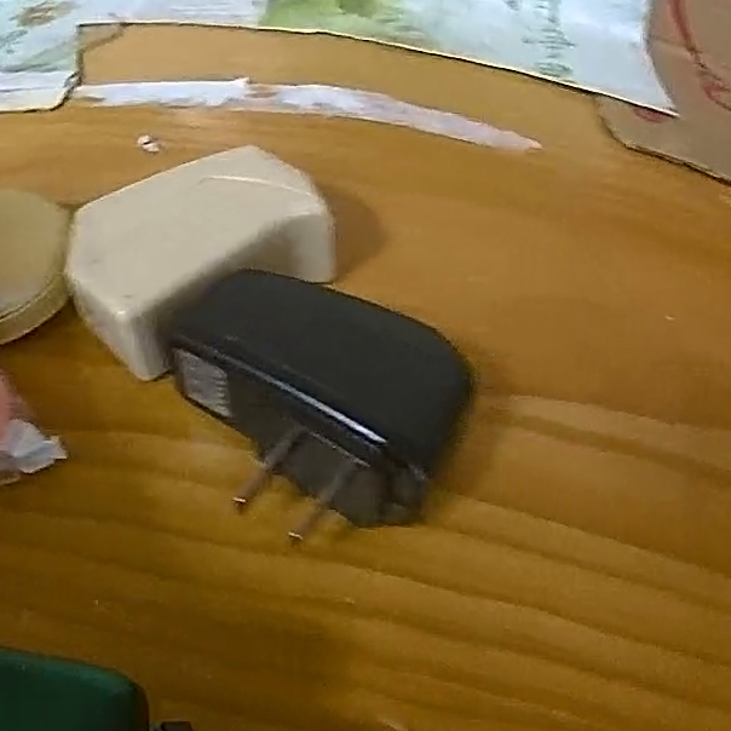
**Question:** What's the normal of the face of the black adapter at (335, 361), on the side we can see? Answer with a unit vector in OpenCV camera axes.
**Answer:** (0.07, -0.64, -0.77)

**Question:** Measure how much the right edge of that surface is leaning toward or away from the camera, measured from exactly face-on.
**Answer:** 3° away

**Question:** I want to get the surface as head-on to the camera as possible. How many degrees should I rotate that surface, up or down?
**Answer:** Turn it 40° down

